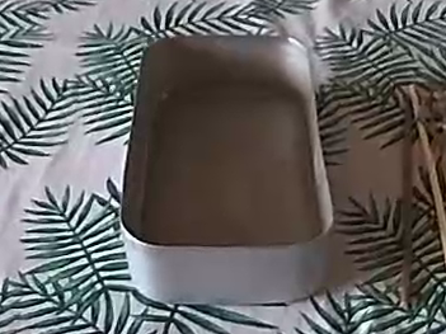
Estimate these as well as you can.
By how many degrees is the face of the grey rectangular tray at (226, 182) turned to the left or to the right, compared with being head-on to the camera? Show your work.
Normal (right, down, forward): (-0.01, -0.72, -0.69)
Result: to the left by 1°
